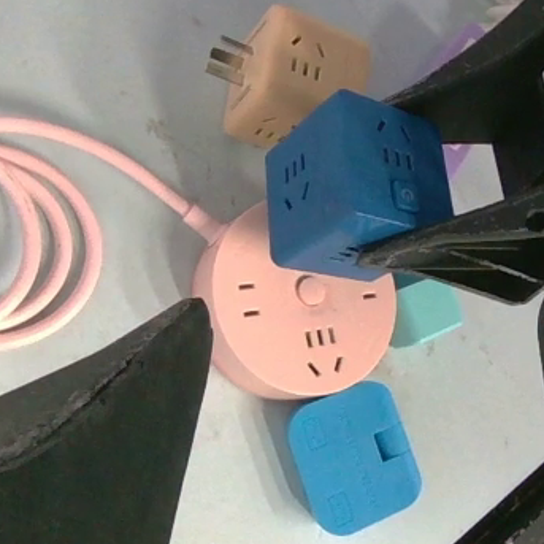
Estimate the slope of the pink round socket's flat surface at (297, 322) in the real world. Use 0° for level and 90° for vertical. 3 degrees
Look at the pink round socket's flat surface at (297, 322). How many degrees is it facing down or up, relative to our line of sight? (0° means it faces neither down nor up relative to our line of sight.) 7 degrees up
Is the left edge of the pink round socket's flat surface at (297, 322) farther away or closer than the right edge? closer
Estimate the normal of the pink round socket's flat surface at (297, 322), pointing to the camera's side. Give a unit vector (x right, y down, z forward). (0.39, -0.17, -0.91)
